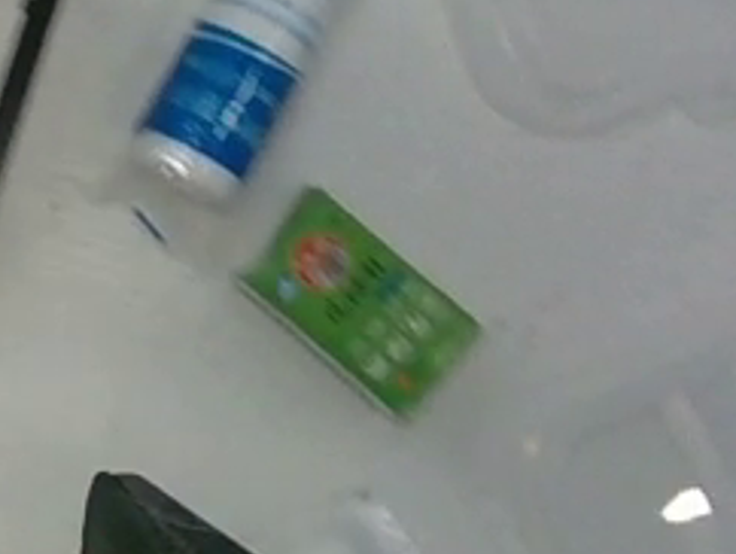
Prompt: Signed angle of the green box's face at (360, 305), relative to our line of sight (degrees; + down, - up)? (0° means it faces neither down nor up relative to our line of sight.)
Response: -2

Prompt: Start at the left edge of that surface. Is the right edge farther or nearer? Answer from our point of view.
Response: Farther.

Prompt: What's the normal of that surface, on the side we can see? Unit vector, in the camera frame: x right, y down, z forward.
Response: (0.24, -0.06, -0.97)

